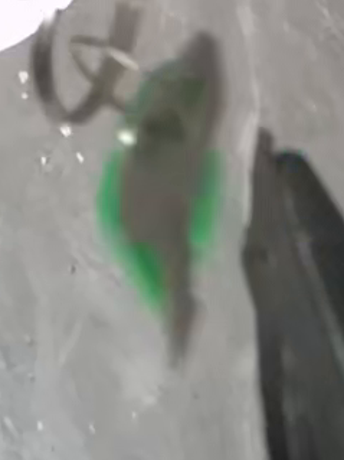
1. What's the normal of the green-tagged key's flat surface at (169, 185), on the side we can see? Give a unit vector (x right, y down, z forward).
(-0.23, -0.31, -0.92)
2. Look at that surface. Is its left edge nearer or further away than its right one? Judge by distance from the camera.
Further away
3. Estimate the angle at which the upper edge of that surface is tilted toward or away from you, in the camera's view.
Away by 20 deg
